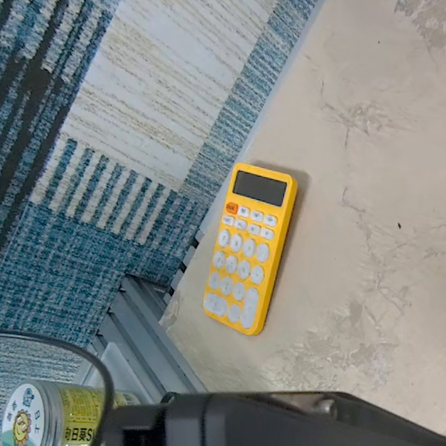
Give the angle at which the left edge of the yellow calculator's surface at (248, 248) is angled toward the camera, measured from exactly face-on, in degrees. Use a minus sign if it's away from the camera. -53
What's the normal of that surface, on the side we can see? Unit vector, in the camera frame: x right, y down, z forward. x=-0.80, y=-0.26, z=-0.55
